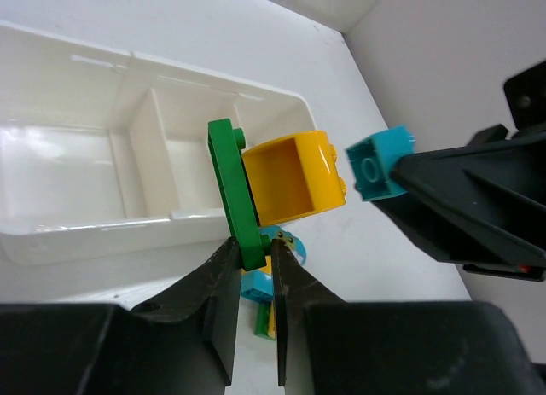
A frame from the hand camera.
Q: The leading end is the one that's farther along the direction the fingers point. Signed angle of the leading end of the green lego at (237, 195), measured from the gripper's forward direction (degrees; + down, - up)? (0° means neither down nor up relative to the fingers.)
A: -38
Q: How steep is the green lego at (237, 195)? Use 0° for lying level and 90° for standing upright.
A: 12°
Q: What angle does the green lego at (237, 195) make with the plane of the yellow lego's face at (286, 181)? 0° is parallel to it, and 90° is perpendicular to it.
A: 0°
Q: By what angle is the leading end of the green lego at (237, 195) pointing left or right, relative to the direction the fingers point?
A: 18° left
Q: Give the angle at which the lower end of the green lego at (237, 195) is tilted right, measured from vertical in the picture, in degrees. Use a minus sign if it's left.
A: 15
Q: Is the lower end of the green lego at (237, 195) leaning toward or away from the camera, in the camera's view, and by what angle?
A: 5° toward
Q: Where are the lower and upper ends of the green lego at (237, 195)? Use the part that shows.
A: (257, 268) and (217, 119)
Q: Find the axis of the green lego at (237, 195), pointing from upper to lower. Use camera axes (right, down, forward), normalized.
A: [0.26, 0.96, -0.05]
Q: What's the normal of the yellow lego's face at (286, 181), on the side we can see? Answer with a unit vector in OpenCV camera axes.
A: [-0.20, -0.01, -0.98]
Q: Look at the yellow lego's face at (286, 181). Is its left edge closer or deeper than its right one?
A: deeper
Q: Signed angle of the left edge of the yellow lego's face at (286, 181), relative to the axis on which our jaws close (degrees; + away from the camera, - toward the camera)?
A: 11
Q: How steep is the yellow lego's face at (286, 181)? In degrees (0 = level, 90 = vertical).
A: 57°
